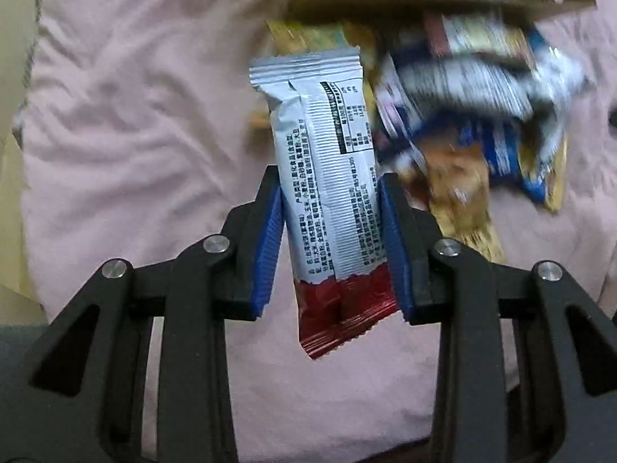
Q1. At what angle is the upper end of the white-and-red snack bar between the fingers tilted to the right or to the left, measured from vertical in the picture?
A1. Left by 7°

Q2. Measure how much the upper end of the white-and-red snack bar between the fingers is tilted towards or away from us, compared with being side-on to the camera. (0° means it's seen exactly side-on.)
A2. Towards by 3°

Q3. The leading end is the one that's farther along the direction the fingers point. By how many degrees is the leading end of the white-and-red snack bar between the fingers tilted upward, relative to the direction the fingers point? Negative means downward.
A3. 59

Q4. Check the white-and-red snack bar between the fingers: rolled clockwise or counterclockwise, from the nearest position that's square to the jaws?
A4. CCW

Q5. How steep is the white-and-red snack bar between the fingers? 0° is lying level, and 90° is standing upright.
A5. 7°

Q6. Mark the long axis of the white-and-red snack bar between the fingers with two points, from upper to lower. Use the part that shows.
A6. (311, 51) and (351, 355)

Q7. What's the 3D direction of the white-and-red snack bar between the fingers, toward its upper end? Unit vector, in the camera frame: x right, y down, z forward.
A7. (-0.12, -0.99, -0.11)

